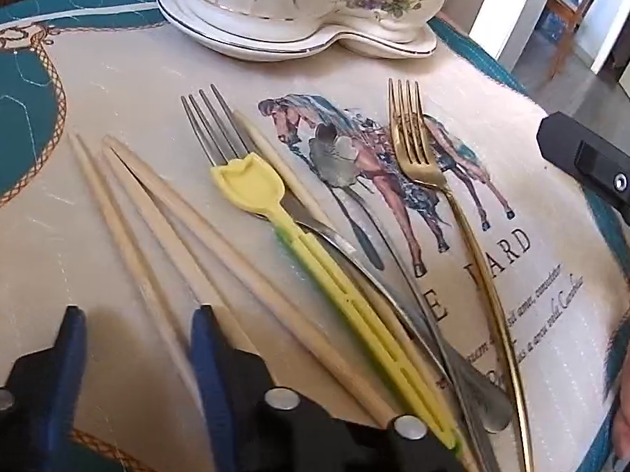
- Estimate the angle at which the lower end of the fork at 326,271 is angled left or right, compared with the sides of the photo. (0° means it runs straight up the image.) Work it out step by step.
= Ends: lower 455,452; upper 176,101
Result: Right by 39 degrees
